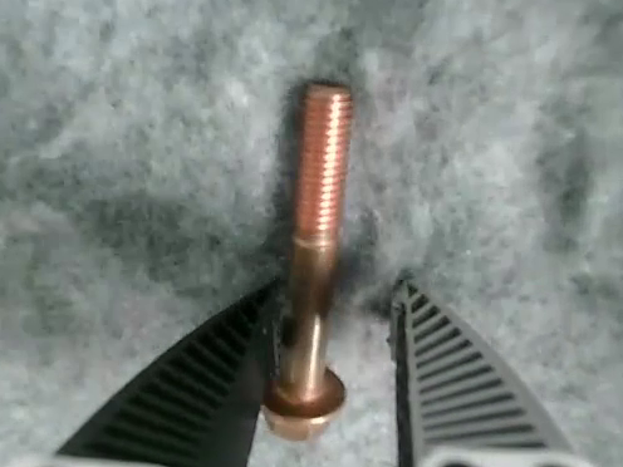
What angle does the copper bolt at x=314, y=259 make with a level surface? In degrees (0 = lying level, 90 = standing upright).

4°

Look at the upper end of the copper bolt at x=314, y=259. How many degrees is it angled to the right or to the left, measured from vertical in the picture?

5° right

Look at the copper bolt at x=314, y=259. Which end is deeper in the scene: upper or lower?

Lower

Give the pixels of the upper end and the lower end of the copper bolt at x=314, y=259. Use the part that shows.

x=328, y=85 and x=299, y=440

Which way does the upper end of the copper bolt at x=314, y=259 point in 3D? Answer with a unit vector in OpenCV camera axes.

x=0.07, y=-0.92, z=-0.39

